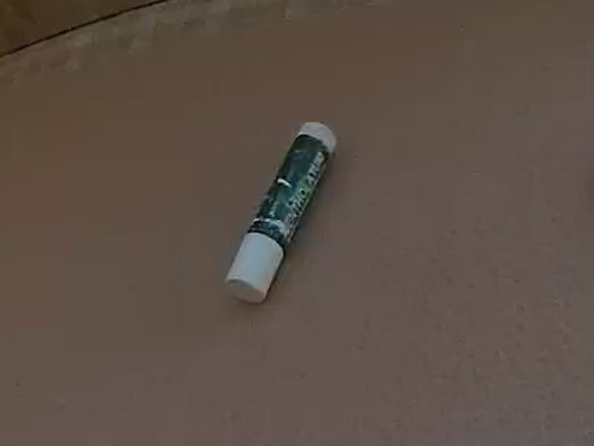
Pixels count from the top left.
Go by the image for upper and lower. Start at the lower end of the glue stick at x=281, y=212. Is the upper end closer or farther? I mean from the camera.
Farther
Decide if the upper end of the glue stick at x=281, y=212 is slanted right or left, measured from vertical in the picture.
Right
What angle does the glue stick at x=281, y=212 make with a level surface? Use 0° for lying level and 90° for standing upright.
2°
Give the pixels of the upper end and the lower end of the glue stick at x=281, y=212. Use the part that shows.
x=324, y=125 and x=242, y=301
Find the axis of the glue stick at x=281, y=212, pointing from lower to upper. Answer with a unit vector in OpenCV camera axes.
(0.37, -0.81, 0.45)
